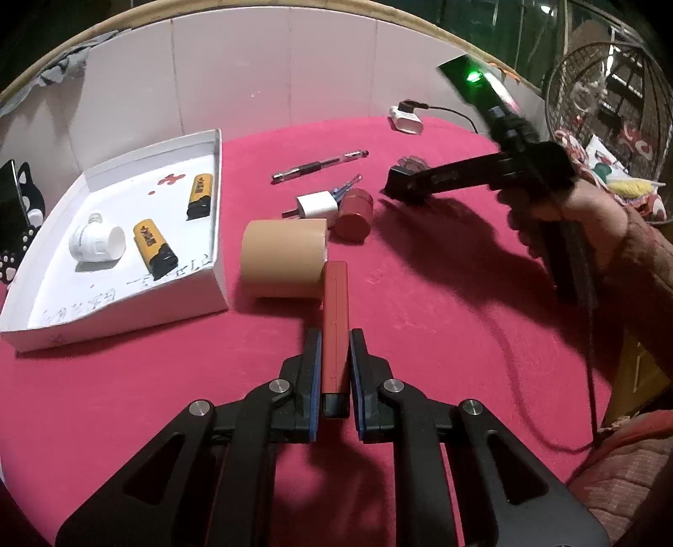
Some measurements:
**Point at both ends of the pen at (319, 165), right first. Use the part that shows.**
(368, 152) and (270, 181)

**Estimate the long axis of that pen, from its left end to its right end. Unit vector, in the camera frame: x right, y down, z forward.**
x=0.77, y=-0.45, z=0.46

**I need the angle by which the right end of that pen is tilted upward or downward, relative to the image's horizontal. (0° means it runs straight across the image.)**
16 degrees upward

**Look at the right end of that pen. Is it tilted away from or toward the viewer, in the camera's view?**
away from the viewer

